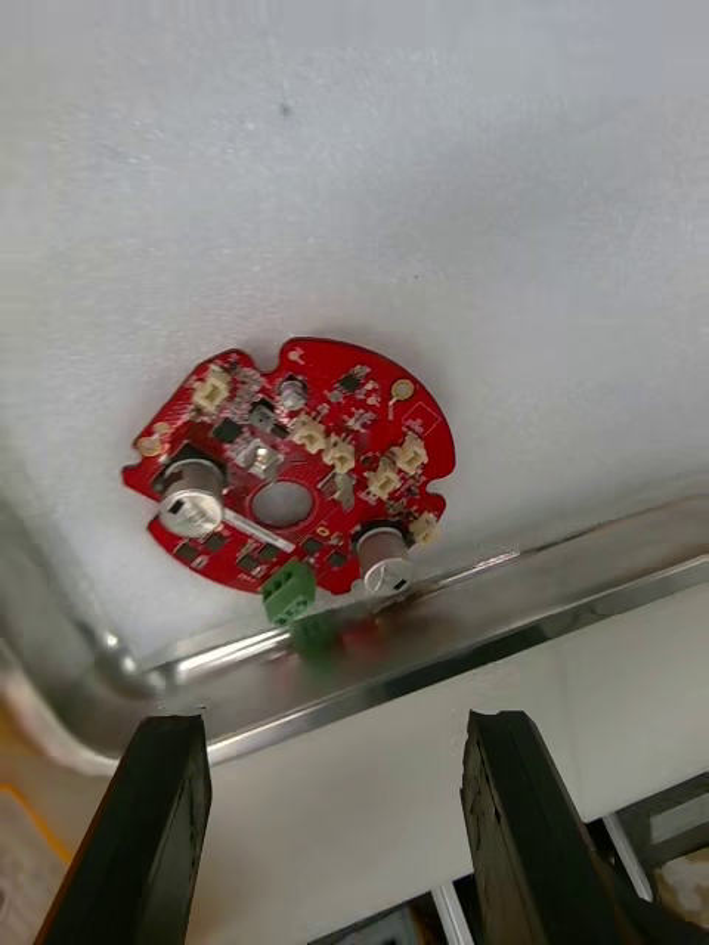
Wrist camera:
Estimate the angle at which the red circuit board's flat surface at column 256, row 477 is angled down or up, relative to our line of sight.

36° down

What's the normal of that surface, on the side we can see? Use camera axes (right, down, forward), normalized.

[0.19, 0.59, -0.79]

